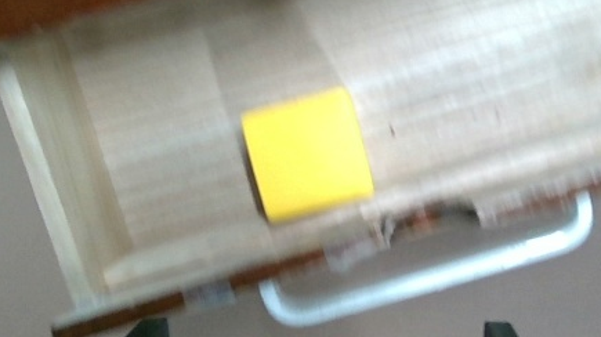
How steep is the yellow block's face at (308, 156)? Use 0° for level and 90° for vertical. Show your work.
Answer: Normal (right, down, forward): x=-0.11, y=0.02, z=-0.99
Up: x=-0.09, y=0.10, z=-0.99
Result: 4°
